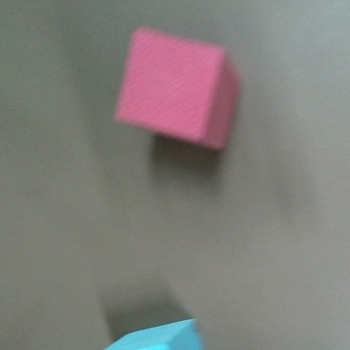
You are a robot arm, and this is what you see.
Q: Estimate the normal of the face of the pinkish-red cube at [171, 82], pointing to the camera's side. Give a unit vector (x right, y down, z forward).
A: [-0.35, -0.05, -0.94]
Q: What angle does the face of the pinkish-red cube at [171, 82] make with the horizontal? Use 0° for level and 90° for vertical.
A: 1°.
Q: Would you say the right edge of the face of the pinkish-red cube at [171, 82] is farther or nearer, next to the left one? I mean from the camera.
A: Nearer.
